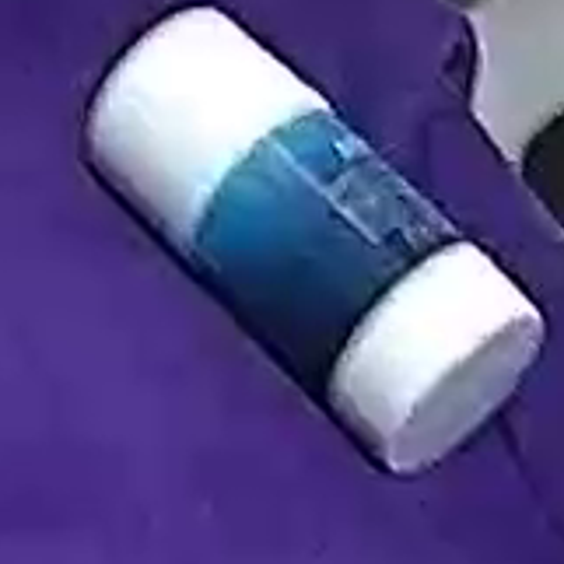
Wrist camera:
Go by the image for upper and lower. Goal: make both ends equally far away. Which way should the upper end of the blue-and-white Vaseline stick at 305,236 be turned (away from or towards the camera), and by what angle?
Turn it towards the camera by 21 deg

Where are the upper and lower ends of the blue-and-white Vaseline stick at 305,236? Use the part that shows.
125,50 and 476,430

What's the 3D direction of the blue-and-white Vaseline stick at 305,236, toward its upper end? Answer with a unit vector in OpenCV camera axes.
(-0.64, -0.68, 0.35)

